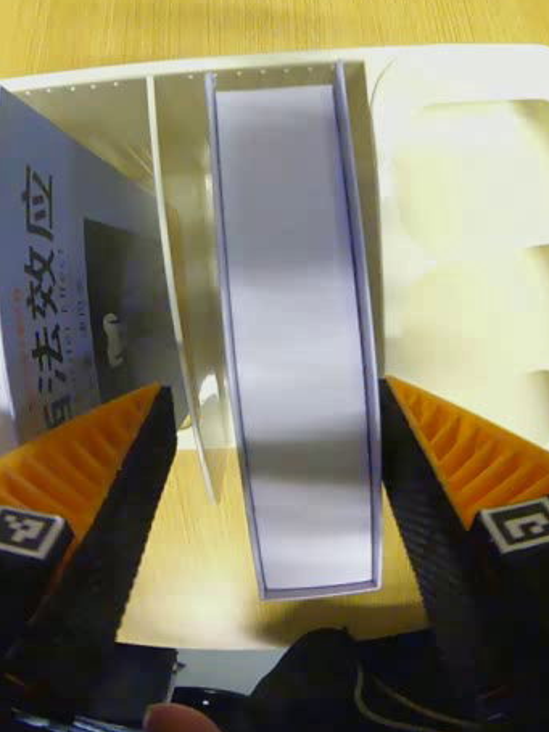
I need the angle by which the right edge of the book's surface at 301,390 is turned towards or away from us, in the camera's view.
4° away.
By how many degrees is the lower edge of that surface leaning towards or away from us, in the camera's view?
14° away.
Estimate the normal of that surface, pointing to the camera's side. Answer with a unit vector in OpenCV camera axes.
(0.02, 0.19, -0.98)
